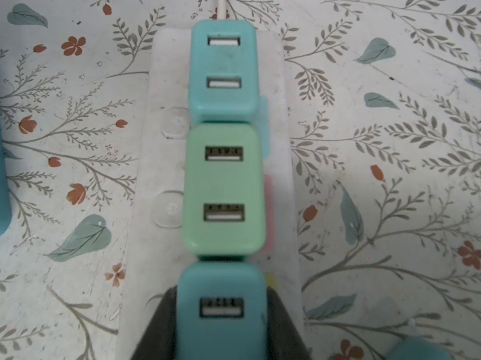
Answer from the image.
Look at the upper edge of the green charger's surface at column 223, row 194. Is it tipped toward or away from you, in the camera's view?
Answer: Away.
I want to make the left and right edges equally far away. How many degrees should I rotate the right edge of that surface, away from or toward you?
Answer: Turn it toward me by 1°.
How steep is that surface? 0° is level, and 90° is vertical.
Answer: 1°.
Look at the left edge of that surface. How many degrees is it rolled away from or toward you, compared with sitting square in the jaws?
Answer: 0°.
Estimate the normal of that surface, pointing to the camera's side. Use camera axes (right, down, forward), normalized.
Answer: [0.08, -0.23, -0.97]
